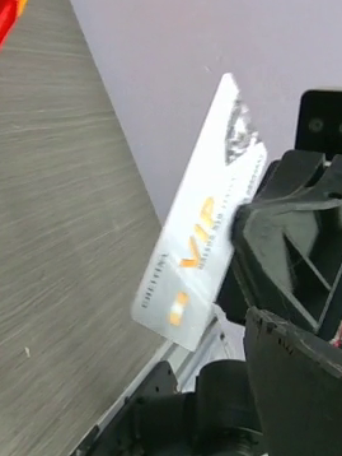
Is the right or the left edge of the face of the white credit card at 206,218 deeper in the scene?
Right.
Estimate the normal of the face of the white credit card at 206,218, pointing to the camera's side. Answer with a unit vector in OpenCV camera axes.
x=0.80, y=0.18, z=-0.58
